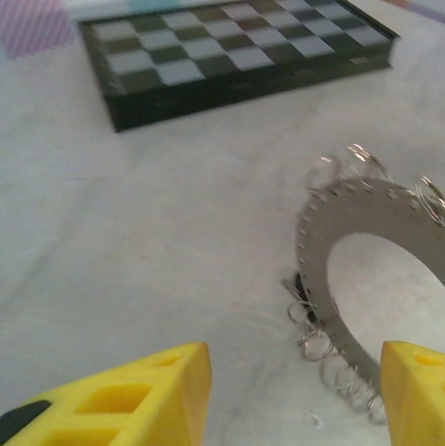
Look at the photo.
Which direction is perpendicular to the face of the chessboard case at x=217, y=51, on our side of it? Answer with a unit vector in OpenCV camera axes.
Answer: (-0.09, -0.63, -0.77)
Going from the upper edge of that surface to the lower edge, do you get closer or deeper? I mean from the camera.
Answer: closer
